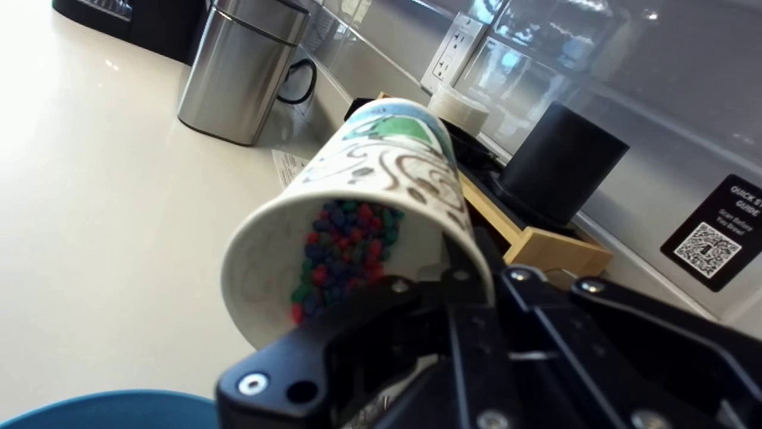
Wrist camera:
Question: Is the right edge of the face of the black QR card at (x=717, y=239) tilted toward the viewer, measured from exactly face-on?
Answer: Yes

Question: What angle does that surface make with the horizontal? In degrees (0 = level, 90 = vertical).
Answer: 89°

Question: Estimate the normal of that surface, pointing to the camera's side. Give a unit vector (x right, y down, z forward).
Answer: (-0.81, -0.20, -0.55)

